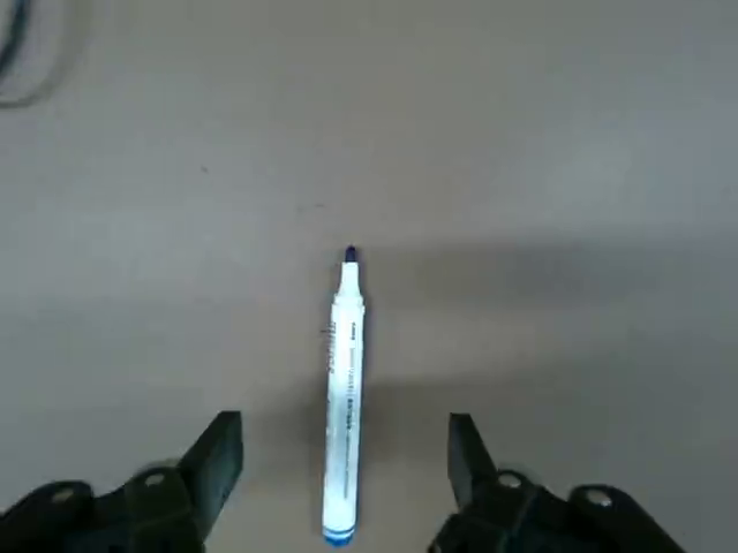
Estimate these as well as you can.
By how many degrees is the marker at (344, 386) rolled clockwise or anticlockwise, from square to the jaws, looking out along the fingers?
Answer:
3° clockwise
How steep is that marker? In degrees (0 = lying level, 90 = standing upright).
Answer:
3°
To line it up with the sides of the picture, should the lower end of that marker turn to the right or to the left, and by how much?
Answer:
Turn it 2° to the right
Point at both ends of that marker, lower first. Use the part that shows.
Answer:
(338, 545) and (350, 246)
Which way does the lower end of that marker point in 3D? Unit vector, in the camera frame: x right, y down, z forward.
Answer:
(-0.04, 1.00, 0.00)
